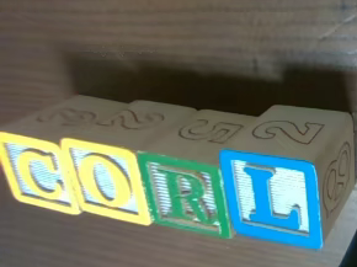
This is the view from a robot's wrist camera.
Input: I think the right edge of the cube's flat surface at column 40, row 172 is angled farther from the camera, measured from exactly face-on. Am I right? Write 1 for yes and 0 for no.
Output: 0
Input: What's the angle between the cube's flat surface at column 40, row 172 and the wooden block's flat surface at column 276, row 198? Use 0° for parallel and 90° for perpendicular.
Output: 2°
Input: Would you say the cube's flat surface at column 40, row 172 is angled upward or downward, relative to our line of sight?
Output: downward
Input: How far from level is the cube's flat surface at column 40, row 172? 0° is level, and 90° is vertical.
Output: 0°
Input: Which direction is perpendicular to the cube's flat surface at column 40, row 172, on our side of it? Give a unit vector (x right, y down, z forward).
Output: (-0.63, 0.45, -0.64)
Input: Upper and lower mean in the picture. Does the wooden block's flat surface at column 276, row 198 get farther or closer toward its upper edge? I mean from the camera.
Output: closer
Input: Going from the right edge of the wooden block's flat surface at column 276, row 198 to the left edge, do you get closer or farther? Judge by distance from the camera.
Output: farther
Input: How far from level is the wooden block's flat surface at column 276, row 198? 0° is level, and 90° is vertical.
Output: 2°
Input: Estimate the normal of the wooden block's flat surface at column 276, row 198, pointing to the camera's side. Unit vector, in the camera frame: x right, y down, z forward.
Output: (-0.62, 0.42, -0.66)
